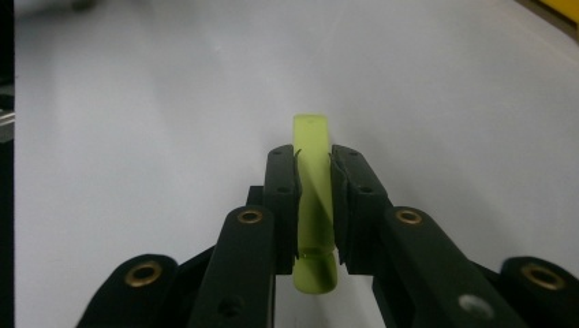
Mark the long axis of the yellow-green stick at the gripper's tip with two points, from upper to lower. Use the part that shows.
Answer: (312, 114) and (319, 293)
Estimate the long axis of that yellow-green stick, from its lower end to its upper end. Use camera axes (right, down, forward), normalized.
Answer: (-0.01, -0.92, 0.39)
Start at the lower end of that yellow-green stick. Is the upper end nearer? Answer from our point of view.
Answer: No
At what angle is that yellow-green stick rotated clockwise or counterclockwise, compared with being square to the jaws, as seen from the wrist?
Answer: Counterclockwise by 1°
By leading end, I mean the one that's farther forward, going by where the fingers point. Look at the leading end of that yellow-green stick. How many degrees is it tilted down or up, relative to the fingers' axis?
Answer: Up by 49°
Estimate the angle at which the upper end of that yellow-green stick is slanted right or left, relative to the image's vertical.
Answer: Left by 2°
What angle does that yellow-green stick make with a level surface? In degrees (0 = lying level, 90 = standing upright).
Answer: 6°
